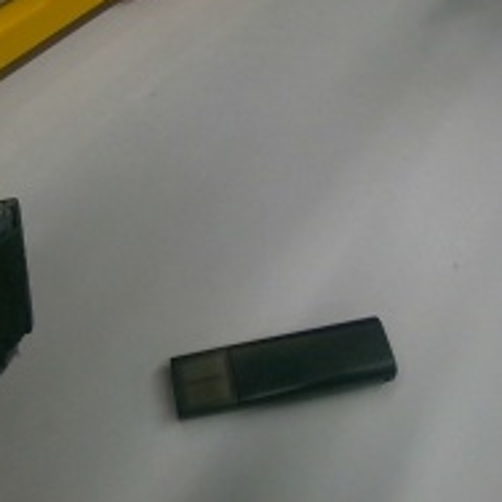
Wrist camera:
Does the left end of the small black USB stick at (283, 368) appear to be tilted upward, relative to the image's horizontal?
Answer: No.
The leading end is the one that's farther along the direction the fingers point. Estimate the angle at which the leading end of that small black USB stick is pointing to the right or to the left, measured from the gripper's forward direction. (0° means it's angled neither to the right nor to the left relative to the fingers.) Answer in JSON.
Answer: {"direction": "right", "degrees": 75}
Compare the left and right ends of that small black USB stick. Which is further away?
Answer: Right.
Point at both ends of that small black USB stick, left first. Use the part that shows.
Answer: (174, 392) and (390, 344)
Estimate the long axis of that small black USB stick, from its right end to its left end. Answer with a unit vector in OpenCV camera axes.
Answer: (-0.97, 0.17, -0.19)
